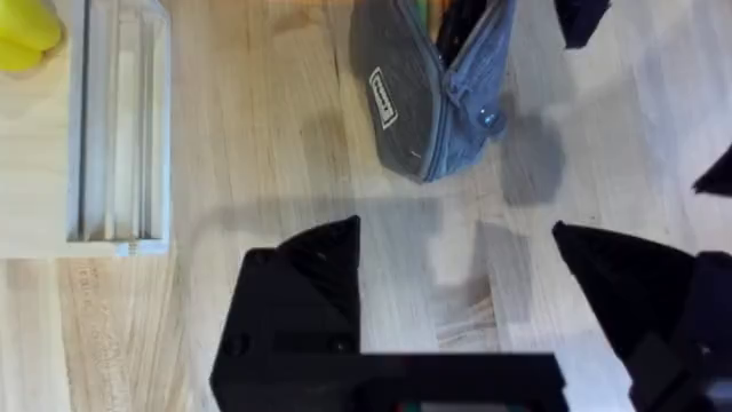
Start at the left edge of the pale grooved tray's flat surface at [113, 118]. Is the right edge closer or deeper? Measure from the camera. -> deeper
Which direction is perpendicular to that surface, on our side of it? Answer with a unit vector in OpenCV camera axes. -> [0.86, 0.00, -0.52]
